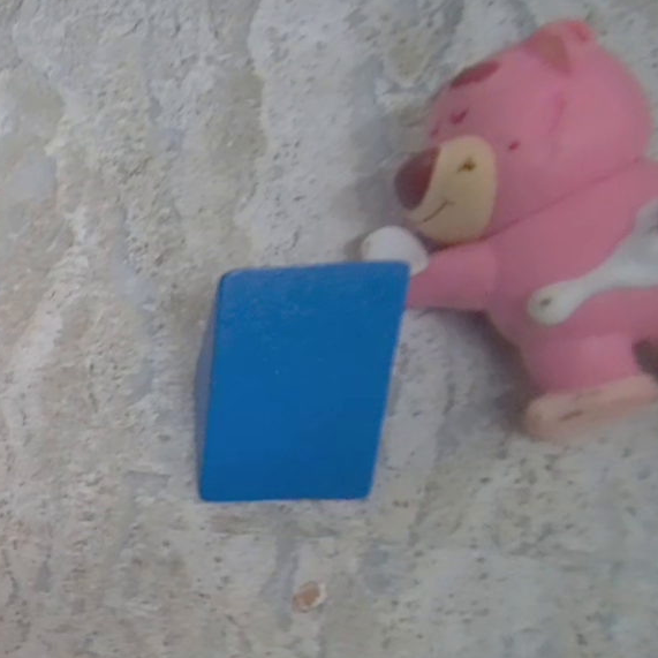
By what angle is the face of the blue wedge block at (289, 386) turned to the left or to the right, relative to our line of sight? 15 deg to the right
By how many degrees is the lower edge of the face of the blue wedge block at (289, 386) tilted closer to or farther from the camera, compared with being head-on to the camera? 14 deg farther from the camera
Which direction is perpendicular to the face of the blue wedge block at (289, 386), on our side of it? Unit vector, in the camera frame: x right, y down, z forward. (0.28, 0.17, -0.94)
